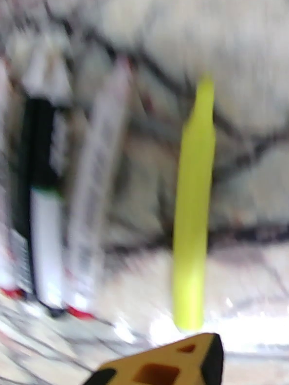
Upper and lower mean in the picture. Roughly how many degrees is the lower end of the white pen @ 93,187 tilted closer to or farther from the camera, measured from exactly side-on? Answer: 5 degrees farther from the camera
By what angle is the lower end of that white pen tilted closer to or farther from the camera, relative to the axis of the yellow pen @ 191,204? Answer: 0 degrees
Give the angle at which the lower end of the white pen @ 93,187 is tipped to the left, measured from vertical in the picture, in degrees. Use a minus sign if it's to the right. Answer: 10
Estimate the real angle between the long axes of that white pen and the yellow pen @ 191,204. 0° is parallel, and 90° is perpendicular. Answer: 7 degrees
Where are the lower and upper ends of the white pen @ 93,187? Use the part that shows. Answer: 82,318 and 127,58
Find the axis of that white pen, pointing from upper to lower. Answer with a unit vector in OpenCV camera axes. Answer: (-0.19, 0.98, 0.06)
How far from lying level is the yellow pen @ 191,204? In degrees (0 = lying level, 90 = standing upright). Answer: 1 degree
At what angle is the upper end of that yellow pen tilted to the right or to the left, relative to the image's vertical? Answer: 4 degrees to the right
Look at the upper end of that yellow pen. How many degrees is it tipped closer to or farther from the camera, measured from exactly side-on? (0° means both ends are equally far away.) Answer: 7 degrees closer to the camera
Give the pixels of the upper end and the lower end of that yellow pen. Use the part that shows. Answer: 206,78 and 187,330
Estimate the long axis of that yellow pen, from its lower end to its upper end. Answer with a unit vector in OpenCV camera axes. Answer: (0.08, -0.99, -0.08)
